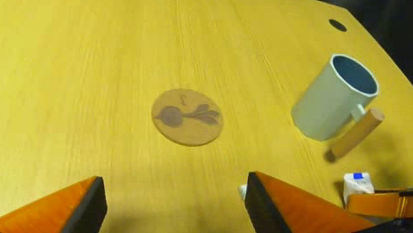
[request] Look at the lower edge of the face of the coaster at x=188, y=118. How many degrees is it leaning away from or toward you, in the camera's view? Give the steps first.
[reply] Normal (right, down, forward): [0.34, -0.57, -0.75]
Result: 36° toward me
